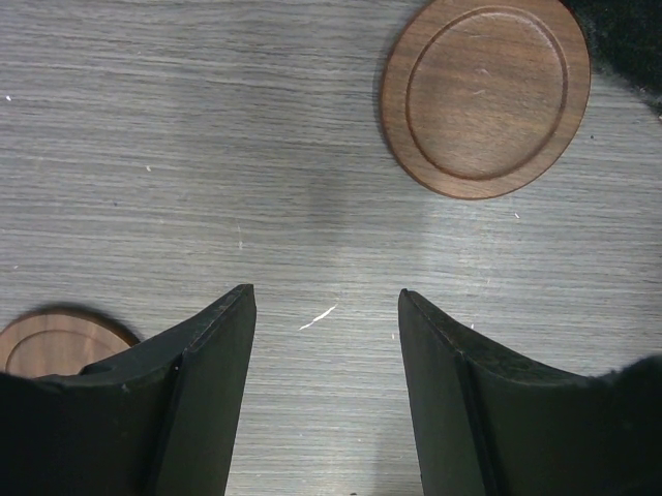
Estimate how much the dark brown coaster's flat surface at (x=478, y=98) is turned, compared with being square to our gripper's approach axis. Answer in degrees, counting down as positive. -30
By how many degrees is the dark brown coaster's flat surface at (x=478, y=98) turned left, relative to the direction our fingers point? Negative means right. 0
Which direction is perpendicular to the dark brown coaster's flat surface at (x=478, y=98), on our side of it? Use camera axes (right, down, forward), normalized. x=0.00, y=0.35, z=-0.94
